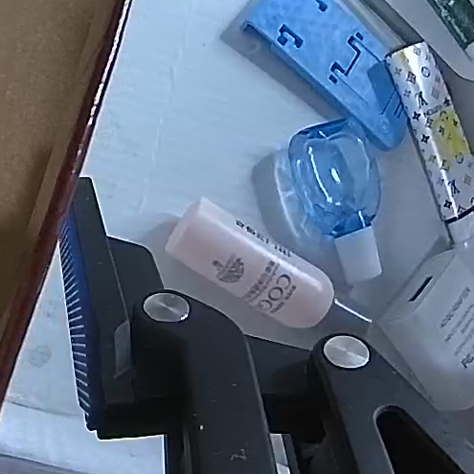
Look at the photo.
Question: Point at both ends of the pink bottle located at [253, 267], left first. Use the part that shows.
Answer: [179, 219] and [326, 314]

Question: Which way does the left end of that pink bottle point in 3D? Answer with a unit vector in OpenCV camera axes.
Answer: (-0.81, -0.54, -0.24)

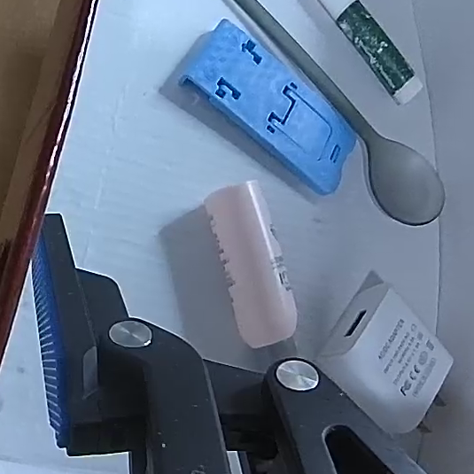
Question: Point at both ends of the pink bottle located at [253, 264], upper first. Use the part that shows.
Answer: [228, 186] and [275, 343]

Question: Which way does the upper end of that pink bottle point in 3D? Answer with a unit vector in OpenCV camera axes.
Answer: (-0.32, -0.94, 0.16)

